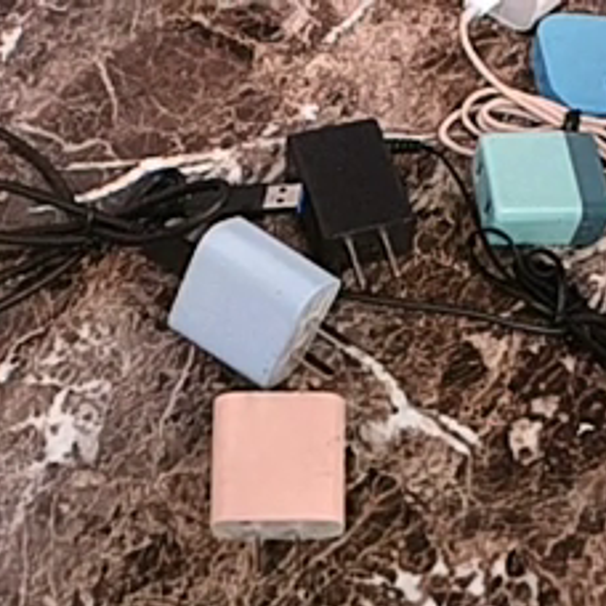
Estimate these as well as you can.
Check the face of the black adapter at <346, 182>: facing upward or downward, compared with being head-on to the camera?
up

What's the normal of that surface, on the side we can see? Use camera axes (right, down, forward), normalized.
[-0.01, -0.46, -0.89]

